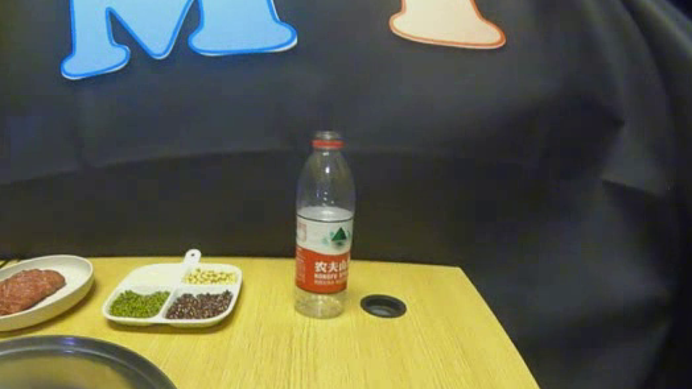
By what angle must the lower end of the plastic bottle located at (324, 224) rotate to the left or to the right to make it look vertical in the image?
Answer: Turn it right by 2 degrees.
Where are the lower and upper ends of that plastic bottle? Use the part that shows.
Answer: (318, 317) and (326, 131)
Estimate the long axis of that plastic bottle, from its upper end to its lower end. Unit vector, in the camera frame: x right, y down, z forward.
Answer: (-0.05, 1.00, 0.02)
